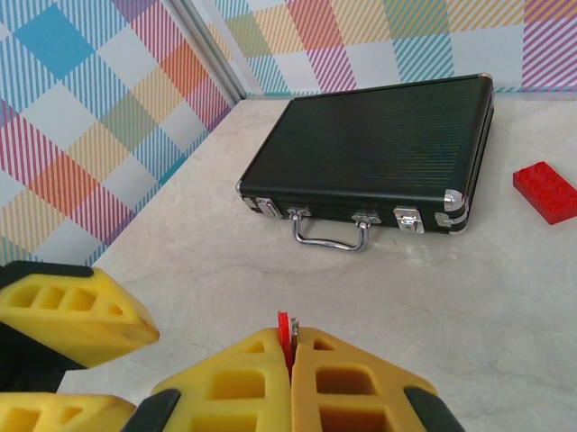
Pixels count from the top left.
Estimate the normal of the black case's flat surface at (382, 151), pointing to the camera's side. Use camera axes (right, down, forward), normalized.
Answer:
x=-0.43, y=-0.60, z=-0.68
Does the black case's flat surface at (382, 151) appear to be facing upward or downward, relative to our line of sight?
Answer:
Up.
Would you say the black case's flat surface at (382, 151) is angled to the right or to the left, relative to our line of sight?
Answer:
Left.
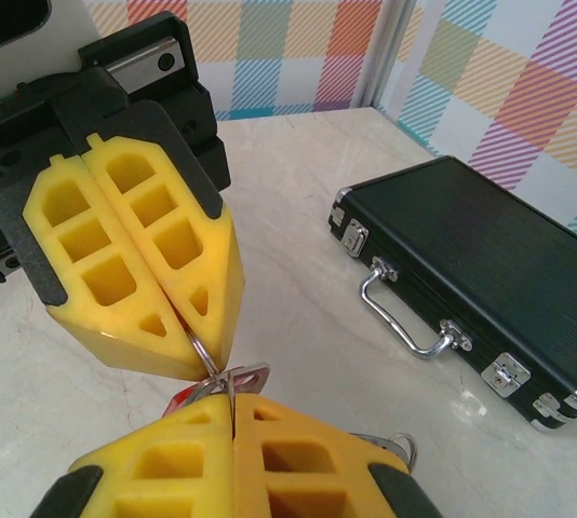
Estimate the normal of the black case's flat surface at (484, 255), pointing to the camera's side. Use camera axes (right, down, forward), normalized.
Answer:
x=0.18, y=-0.70, z=-0.69
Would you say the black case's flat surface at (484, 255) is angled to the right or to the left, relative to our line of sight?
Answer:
Right.
